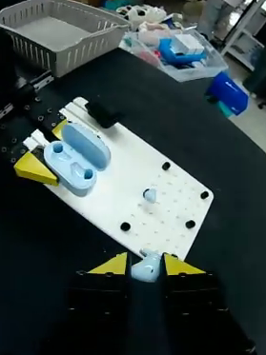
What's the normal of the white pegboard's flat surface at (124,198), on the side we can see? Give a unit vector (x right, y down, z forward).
x=0.25, y=-0.39, z=-0.89
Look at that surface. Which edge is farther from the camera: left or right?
the right edge
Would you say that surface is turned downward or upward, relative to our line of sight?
upward
